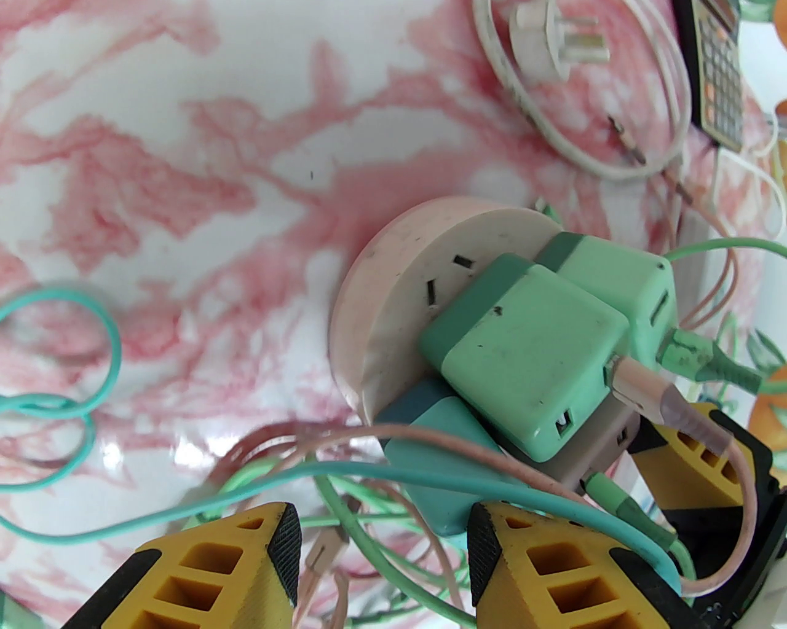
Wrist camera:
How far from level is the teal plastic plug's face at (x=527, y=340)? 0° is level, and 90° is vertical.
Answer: 74 deg
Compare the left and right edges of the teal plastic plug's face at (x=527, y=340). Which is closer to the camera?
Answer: Right
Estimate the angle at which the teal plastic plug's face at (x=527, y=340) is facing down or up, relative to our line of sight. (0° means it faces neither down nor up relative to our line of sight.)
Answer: 31 deg up
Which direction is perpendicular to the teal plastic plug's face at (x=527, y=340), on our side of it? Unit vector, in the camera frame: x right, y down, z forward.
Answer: [-0.39, -0.56, -0.73]
